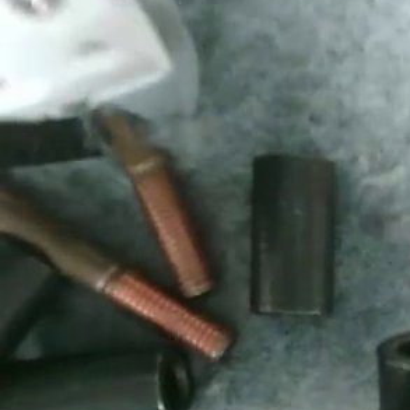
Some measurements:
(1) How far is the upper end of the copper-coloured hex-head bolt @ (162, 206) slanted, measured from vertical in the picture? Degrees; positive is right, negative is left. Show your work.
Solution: Ends: upper (118, 111); lower (203, 293)
Result: -25
